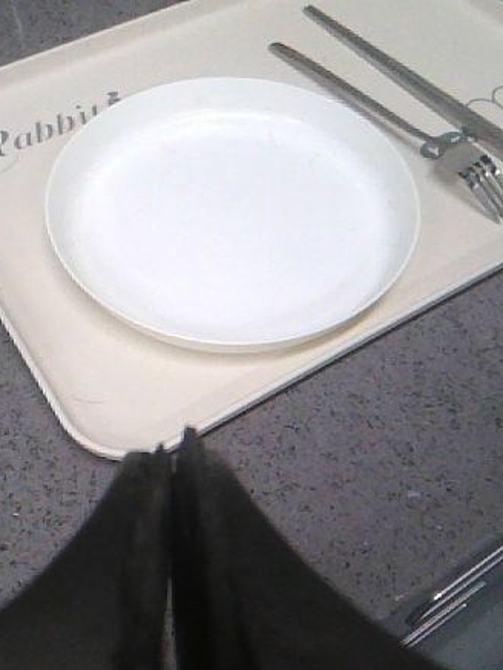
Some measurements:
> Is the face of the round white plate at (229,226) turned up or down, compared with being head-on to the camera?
up
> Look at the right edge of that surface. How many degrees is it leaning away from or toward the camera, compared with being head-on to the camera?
away from the camera by 3°
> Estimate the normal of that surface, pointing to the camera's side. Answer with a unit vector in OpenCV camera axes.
(0.07, -0.57, -0.82)
